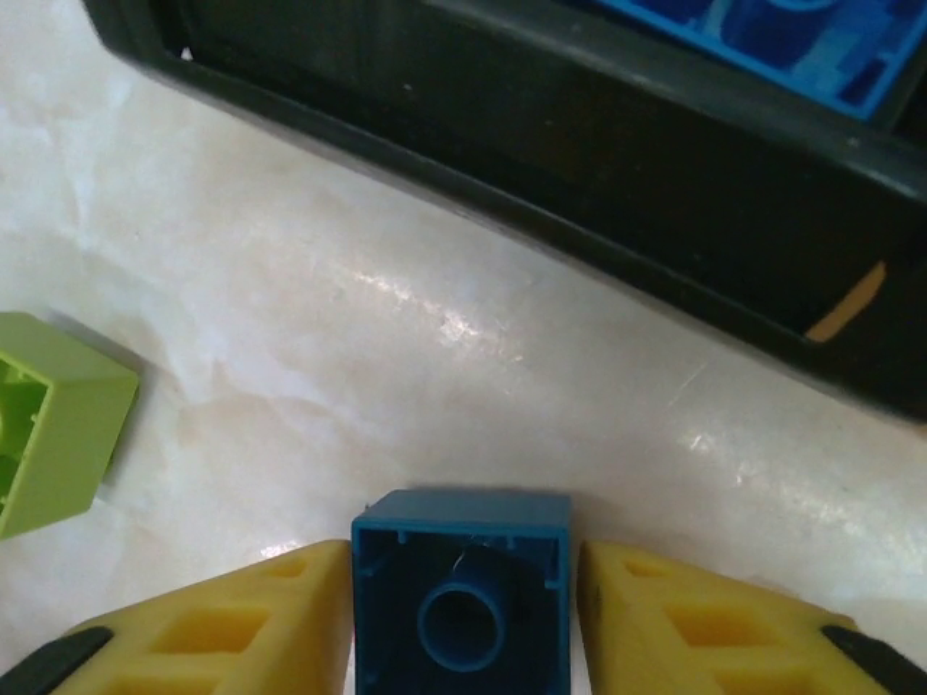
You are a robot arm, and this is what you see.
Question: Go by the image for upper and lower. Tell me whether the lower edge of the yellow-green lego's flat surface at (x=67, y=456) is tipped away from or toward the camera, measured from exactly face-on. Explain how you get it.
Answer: Normal (right, down, forward): (0.89, 0.41, -0.17)
Result: away from the camera

